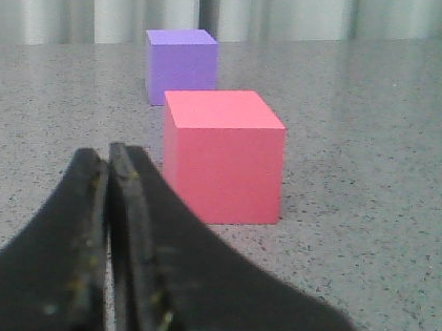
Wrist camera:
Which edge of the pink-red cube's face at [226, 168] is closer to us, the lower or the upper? The upper edge
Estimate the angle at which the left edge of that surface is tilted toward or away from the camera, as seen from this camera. Toward the camera by 12 degrees
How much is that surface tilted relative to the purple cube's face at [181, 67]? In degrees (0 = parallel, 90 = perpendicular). 3 degrees
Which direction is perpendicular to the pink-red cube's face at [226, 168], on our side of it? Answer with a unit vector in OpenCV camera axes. x=0.17, y=0.49, z=-0.86
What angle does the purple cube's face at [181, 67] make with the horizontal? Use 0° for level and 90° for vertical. 87 degrees
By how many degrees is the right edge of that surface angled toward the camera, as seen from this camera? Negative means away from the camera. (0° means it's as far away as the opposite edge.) -10
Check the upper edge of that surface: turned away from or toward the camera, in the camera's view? Toward the camera
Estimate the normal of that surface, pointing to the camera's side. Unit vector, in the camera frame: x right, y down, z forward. x=0.22, y=0.50, z=-0.84
